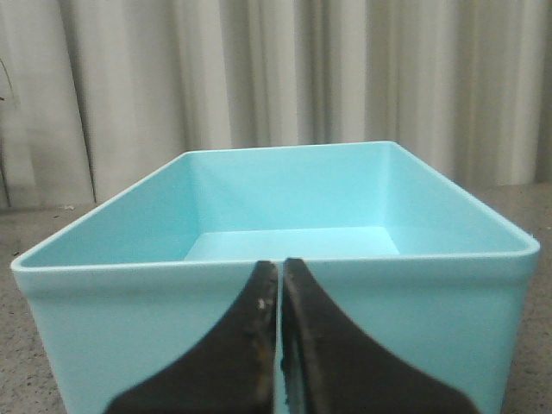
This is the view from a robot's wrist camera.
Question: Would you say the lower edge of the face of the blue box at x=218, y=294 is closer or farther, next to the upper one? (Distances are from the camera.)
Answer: farther

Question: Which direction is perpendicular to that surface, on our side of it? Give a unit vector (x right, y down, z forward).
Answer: x=-0.06, y=0.37, z=-0.93

